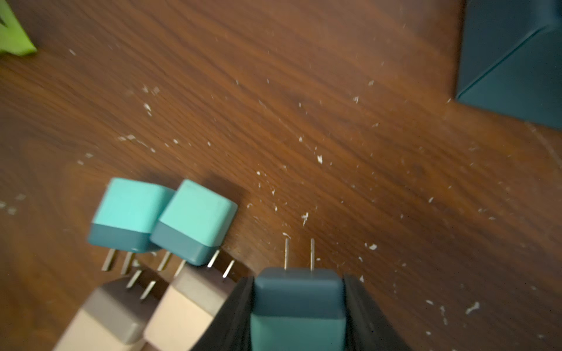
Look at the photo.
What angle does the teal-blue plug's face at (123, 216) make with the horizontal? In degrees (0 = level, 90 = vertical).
3 deg

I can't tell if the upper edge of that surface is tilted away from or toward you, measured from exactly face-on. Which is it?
Away

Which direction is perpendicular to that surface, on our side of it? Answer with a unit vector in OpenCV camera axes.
[0.03, -0.27, -0.96]

